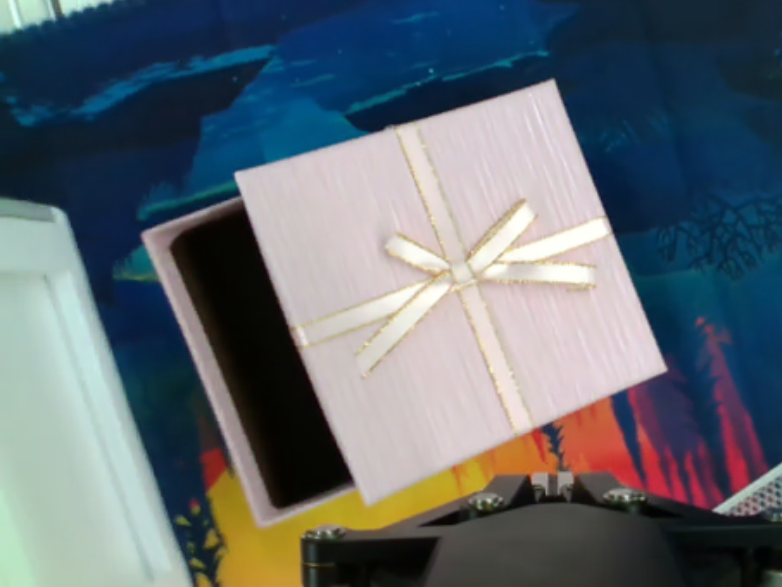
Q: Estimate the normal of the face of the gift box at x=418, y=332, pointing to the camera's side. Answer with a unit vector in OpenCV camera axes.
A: [0.05, -0.07, -1.00]
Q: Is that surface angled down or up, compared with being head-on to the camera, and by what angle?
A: up by 1°
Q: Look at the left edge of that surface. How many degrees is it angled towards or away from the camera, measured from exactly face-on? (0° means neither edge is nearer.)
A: towards by 5°
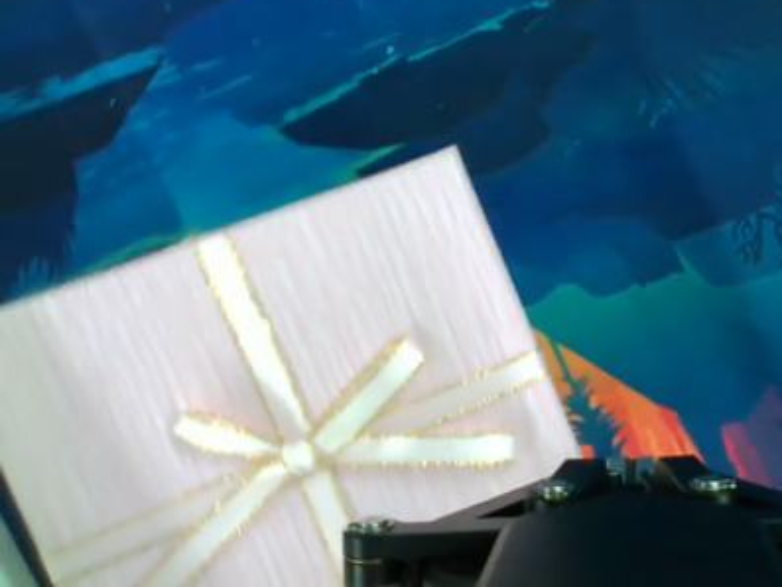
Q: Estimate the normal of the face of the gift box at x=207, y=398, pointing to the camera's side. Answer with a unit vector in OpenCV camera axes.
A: [-0.11, 0.06, -0.99]
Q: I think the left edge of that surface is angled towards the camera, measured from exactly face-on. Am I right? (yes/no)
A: no
